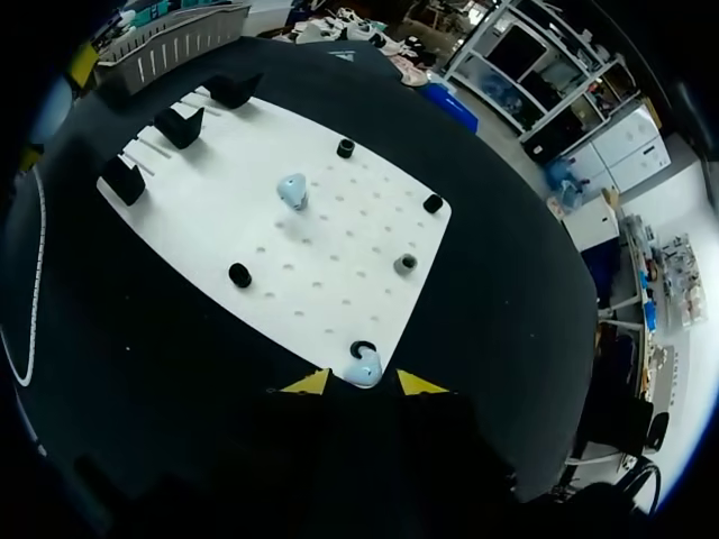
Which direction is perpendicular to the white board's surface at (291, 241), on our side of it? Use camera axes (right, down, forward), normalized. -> x=0.27, y=-0.28, z=-0.92
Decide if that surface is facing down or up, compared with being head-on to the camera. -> Up
